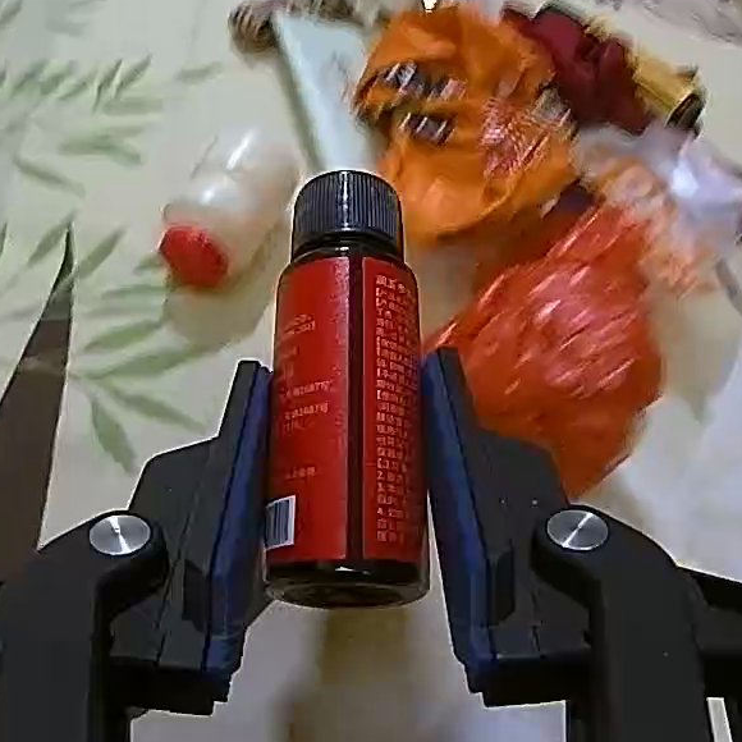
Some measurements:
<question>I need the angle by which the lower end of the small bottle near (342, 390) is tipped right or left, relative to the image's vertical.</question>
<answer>left by 2 deg</answer>
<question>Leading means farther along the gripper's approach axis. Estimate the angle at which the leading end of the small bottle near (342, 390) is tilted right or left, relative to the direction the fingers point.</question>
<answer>right by 2 deg</answer>
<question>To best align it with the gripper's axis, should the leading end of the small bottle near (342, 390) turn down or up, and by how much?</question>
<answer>turn it down by 33 deg</answer>
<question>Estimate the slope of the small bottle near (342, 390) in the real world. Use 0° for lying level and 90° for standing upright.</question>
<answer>4 deg</answer>
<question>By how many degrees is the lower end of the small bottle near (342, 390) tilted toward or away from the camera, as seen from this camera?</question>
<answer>toward by 29 deg</answer>
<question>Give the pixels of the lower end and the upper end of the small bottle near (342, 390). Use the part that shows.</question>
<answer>(335, 607) and (348, 171)</answer>
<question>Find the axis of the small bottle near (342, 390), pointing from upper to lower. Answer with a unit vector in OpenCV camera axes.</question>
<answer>(-0.01, 0.88, -0.47)</answer>
